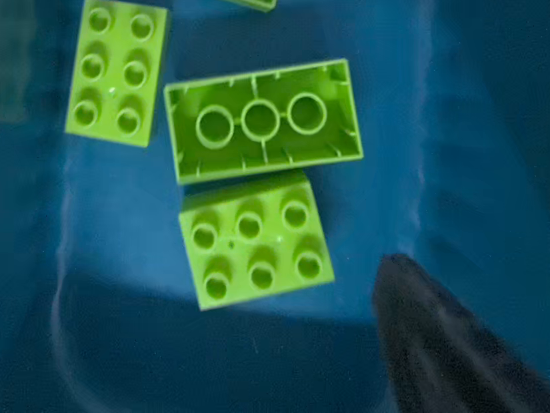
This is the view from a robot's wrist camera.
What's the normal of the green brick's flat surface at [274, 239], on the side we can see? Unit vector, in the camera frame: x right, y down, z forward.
x=0.11, y=0.33, z=-0.94
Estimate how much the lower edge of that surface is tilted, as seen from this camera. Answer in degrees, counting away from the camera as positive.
23
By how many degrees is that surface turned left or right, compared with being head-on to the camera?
Right by 6°.
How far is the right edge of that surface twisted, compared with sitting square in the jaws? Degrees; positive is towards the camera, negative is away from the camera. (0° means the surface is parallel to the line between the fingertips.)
7
